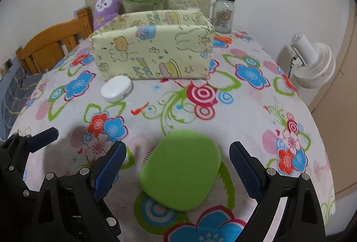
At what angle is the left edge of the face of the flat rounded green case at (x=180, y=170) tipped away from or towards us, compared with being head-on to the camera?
Towards by 1°.

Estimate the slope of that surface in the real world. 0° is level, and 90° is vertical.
0°.

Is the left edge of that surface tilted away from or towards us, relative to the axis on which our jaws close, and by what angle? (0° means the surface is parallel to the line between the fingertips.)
Away by 1°.

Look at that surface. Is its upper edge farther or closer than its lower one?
Farther.

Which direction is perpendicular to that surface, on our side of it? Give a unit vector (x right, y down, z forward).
(0.00, -0.57, -0.82)

